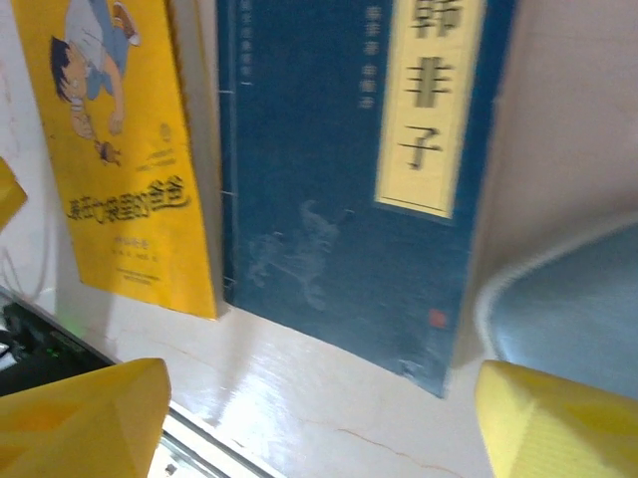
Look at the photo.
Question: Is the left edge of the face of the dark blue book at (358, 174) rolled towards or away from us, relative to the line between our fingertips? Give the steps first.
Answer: Normal (right, down, forward): (-0.54, 0.28, -0.80)
Line between the fingertips: (1.00, 0.01, 0.00)
Result: Away.

